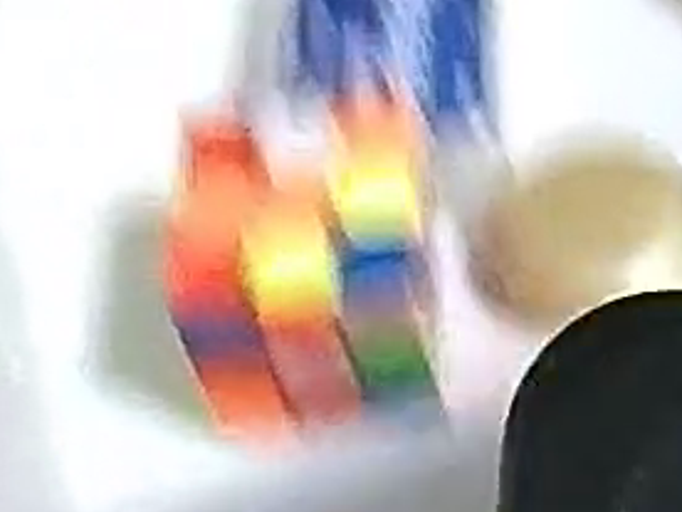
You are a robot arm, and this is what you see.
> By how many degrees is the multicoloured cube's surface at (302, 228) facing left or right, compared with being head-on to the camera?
12 degrees left
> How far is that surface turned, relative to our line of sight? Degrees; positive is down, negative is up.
-37
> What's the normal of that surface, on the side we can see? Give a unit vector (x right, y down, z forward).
(-0.14, -0.58, -0.80)
